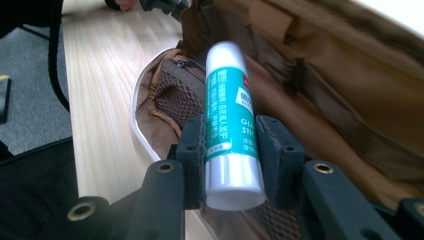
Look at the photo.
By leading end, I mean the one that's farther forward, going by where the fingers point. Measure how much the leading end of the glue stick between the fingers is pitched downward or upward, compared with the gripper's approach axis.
37 deg up
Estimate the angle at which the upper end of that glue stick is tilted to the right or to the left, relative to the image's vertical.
2 deg left
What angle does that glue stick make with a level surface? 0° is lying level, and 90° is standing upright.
2 deg
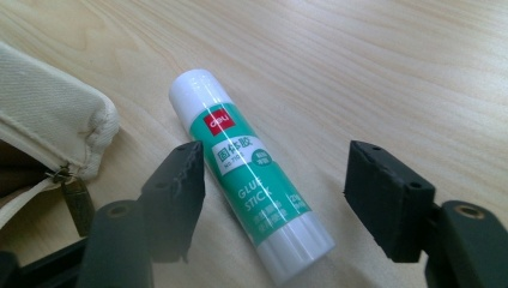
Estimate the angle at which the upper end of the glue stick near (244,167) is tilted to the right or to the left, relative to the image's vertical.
32 deg left
